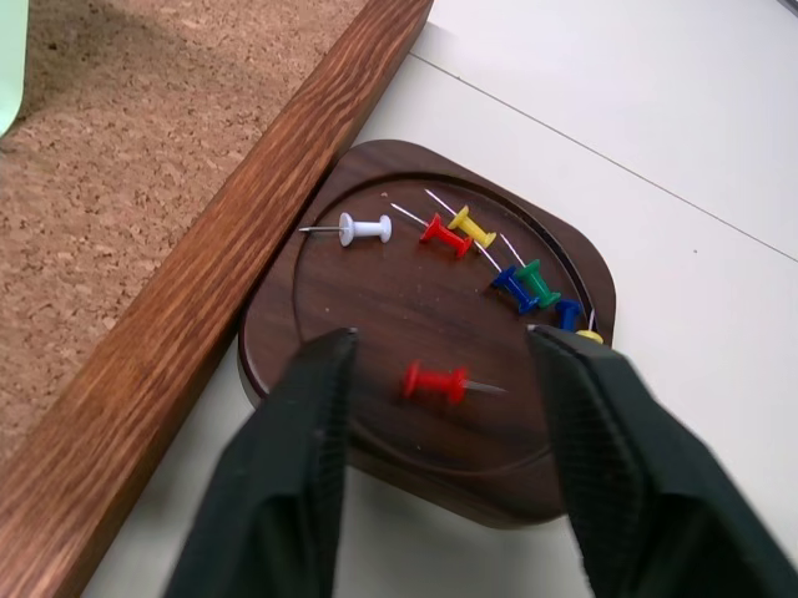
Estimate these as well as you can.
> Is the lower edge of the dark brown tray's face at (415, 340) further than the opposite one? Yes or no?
No.
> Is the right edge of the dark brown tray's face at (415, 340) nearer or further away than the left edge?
Further away.
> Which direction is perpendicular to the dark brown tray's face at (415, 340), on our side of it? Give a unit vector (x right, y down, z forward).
[0.39, -0.44, -0.81]
